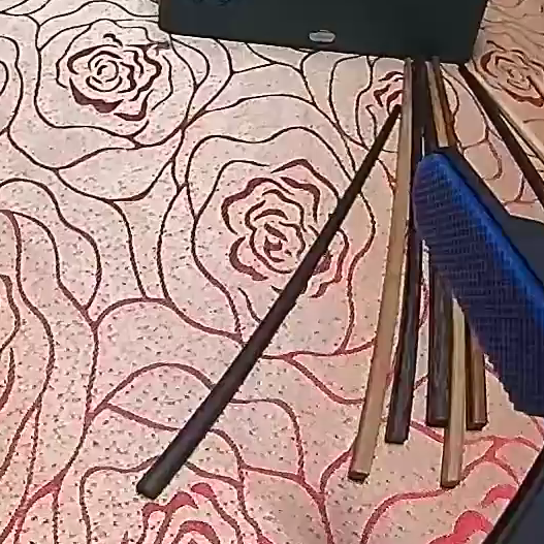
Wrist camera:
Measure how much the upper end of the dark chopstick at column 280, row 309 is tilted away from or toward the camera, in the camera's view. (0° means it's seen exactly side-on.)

Away by 39°.

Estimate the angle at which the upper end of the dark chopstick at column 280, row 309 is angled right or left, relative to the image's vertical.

Right by 33°.

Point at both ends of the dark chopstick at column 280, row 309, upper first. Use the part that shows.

column 398, row 106 and column 142, row 495

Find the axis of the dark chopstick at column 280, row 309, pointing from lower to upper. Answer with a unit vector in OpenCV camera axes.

[0.44, -0.68, 0.59]

